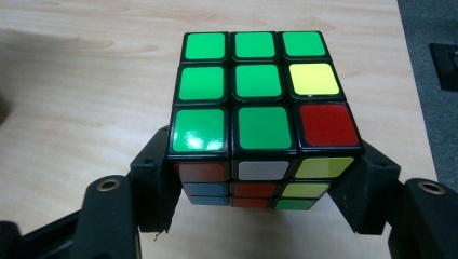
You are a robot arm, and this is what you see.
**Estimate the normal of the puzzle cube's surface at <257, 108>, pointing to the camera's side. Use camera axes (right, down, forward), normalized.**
(-0.06, -0.51, -0.86)

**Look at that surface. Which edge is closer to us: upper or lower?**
the lower edge

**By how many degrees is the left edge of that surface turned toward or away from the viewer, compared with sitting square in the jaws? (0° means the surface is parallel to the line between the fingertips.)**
away from the viewer by 4°

